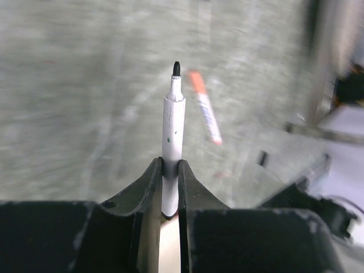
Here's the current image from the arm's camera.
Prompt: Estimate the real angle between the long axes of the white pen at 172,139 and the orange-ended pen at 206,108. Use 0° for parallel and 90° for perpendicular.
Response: 26°

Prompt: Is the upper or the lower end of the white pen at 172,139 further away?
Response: lower

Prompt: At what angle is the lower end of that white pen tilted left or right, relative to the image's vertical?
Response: left by 3°

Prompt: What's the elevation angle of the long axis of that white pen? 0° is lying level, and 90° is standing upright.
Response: 8°

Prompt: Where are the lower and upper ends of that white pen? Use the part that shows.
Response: 168,218 and 177,61

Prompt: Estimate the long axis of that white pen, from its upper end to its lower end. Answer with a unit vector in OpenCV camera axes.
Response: (-0.07, 0.89, 0.44)

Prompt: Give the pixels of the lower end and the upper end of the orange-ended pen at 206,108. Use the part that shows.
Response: 218,144 and 193,70

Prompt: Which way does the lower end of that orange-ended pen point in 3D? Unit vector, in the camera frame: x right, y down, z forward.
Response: (0.34, 0.75, 0.57)

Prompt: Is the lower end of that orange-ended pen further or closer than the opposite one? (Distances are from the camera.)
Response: further

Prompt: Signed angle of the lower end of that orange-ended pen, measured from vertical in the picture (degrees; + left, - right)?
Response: -19

